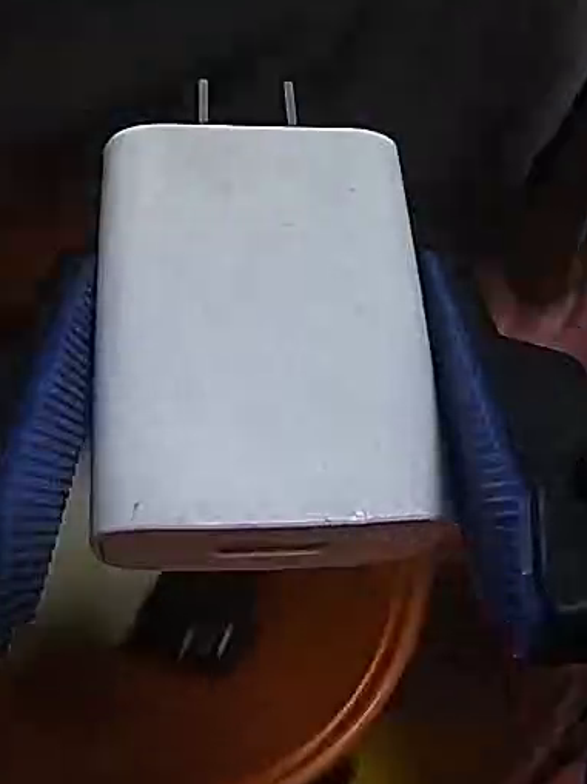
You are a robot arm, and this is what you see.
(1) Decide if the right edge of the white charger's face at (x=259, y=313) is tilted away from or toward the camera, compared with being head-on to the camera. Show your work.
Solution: Normal (right, down, forward): x=0.17, y=-0.31, z=-0.94
Result: Away from the camera
